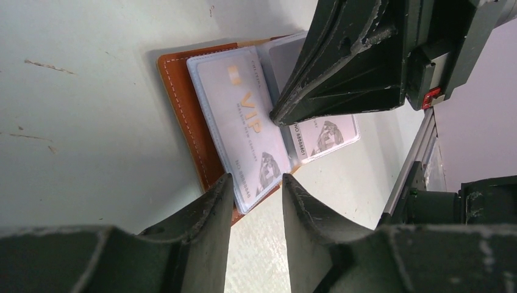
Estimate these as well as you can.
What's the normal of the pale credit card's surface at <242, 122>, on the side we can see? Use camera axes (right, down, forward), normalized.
[0.70, -0.05, -0.71]
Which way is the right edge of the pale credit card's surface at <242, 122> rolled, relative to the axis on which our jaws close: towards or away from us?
Away from us
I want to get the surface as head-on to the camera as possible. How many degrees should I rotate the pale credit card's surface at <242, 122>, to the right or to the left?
Turn it to the left by 42 degrees
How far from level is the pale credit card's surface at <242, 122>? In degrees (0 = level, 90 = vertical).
1 degree
